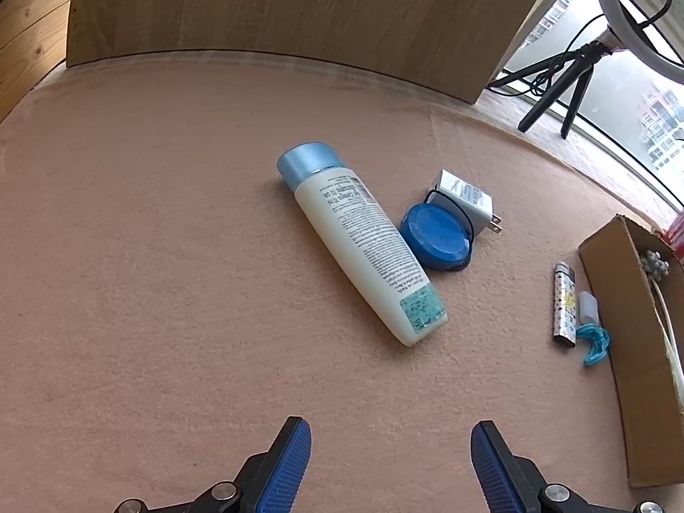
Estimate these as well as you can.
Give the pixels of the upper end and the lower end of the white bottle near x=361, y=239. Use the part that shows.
x=294, y=146 and x=427, y=335

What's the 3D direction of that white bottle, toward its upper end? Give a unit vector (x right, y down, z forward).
(-0.54, -0.79, 0.29)

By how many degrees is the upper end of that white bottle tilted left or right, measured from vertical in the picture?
Left by 35°

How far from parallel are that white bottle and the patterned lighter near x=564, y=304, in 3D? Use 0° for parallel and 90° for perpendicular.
58°

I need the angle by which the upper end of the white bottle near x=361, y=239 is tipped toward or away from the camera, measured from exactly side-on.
Away from the camera by 20°

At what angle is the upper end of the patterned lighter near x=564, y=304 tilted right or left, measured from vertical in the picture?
0°

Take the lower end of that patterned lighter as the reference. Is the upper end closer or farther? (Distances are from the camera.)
Farther

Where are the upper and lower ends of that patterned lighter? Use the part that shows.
x=564, y=262 and x=563, y=346

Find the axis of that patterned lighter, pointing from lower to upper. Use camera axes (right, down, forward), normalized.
(0.37, -0.71, 0.59)

